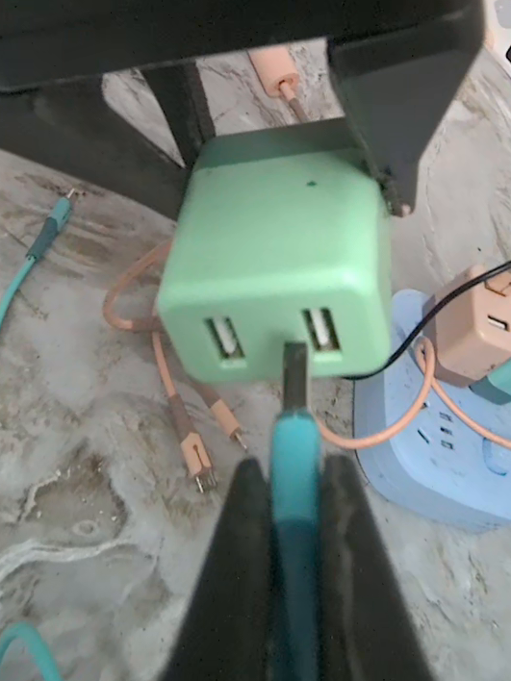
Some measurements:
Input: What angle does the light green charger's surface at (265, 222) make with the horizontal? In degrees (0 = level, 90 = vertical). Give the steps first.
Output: Normal (right, down, forward): x=-0.26, y=-0.60, z=-0.75
Up: x=0.46, y=-0.37, z=-0.81
Result: 45°
